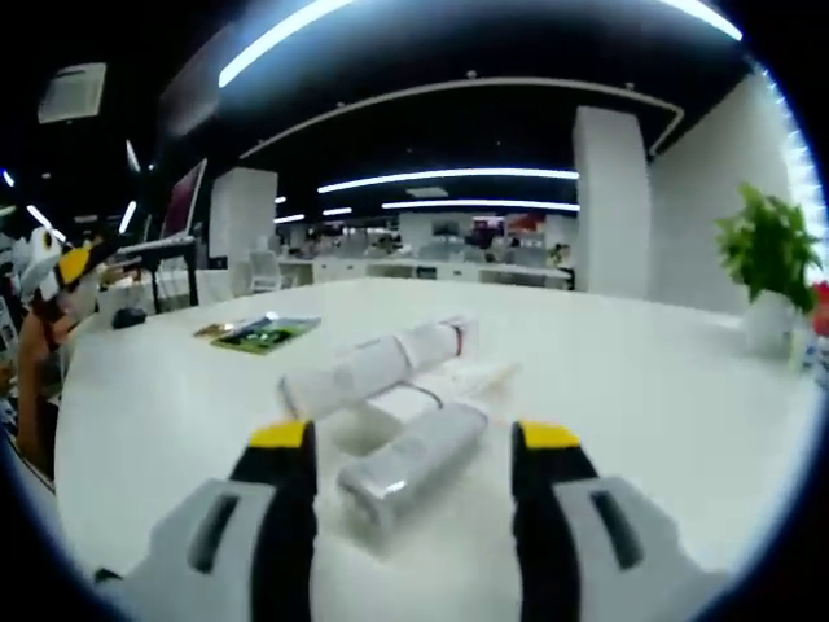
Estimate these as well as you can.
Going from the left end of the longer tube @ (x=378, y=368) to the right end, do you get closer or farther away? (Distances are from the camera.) farther away
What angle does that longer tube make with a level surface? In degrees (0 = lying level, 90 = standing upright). 1°
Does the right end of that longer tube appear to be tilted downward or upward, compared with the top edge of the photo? upward
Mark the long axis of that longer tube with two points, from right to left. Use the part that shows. (x=473, y=327) and (x=283, y=403)
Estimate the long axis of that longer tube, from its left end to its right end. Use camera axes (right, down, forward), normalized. x=0.61, y=-0.14, z=0.78
